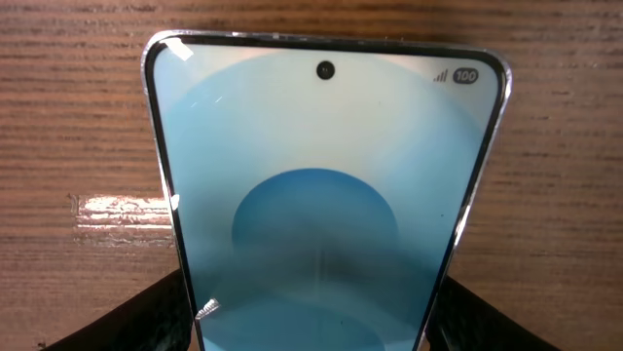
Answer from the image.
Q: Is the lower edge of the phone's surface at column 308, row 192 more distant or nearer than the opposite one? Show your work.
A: Normal (right, down, forward): (-0.01, 0.45, -0.89)
Result: more distant
